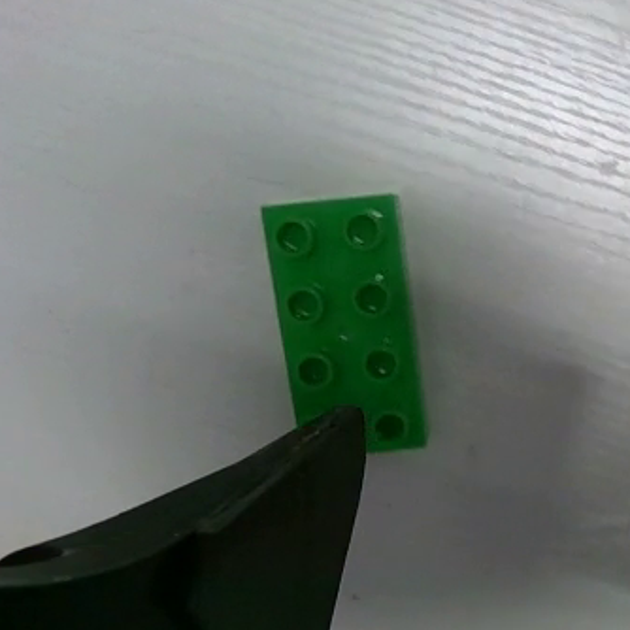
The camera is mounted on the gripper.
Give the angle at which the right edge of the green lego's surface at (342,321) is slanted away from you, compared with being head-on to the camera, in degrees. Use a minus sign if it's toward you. -8
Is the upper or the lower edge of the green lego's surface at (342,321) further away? The lower edge
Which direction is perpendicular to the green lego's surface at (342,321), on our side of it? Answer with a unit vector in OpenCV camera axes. x=-0.17, y=0.17, z=-0.97
